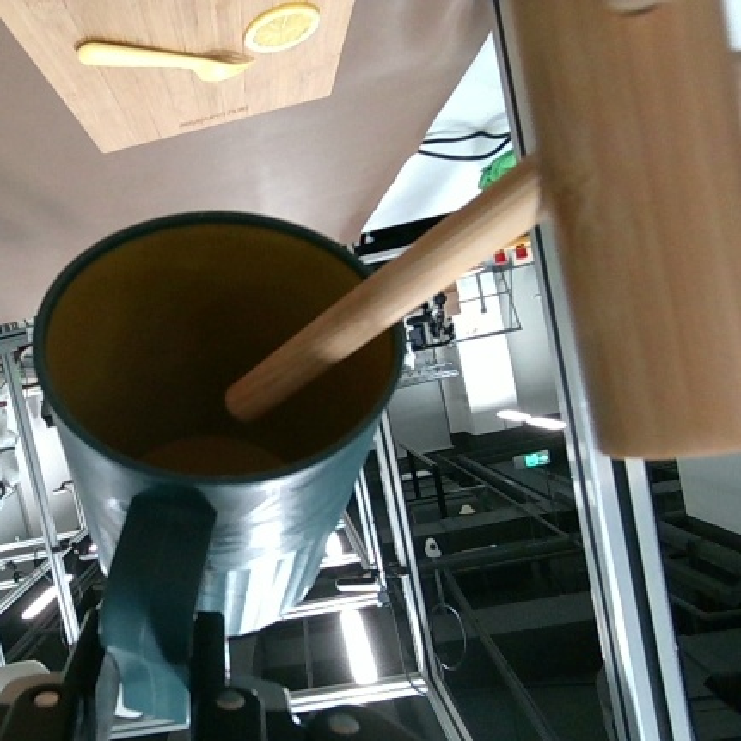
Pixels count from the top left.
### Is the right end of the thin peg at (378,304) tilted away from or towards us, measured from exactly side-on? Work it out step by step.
Ends: right (552,177); left (229,412)
Axis, left to right (right, down, forward): [0.72, -0.48, -0.50]
Result: Towards

